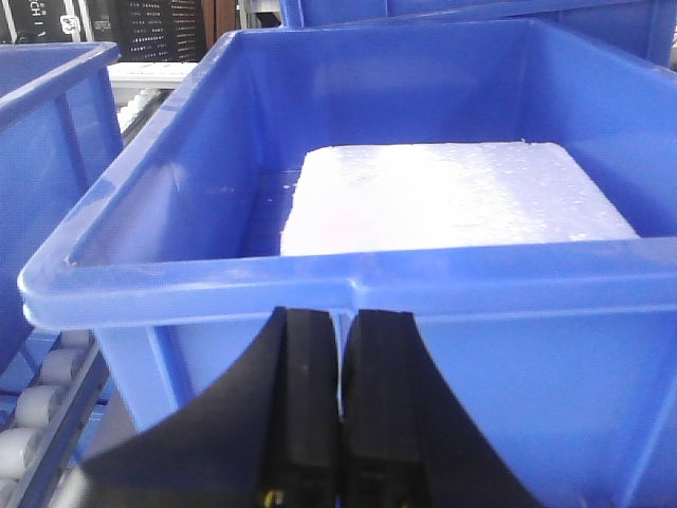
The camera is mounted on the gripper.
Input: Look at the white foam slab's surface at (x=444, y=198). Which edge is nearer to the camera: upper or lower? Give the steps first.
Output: Normal (right, down, forward): [-0.04, -0.85, -0.52]
Result: lower
